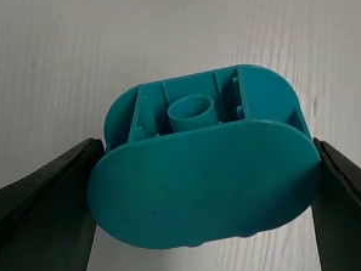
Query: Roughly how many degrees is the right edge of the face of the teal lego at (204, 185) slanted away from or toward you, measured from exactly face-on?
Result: Away by 3 deg.
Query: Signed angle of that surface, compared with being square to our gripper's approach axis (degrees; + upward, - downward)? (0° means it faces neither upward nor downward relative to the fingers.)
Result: 19
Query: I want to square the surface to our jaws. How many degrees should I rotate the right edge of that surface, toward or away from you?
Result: Turn it toward me by 5 deg.
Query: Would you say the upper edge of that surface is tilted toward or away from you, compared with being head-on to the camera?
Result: Toward.
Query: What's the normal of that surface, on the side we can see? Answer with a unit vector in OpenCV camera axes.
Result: x=0.00, y=0.58, z=-0.81
